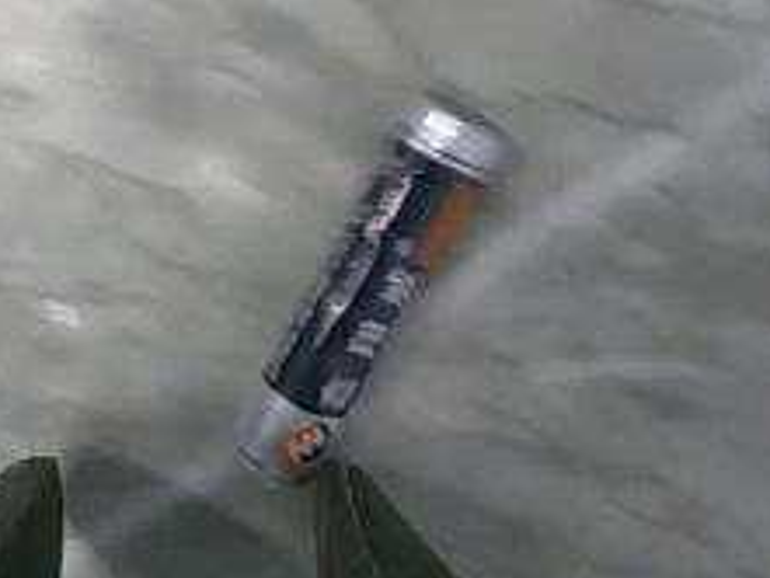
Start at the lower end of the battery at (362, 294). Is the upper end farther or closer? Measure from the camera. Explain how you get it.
Ends: upper (472, 113); lower (254, 471)
Axis, lower to upper (right, down, forward): x=0.50, y=-0.82, z=-0.28
Result: Closer.
